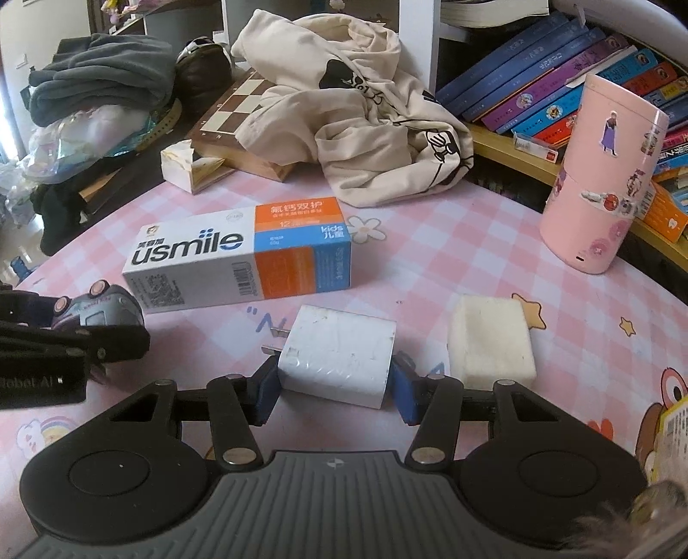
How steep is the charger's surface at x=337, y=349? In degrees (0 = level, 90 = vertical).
1°
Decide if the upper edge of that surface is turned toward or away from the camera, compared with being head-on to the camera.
Away
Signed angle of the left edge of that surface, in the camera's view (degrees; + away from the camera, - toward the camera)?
1
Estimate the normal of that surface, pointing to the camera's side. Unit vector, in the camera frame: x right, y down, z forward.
[-0.01, -0.70, -0.71]
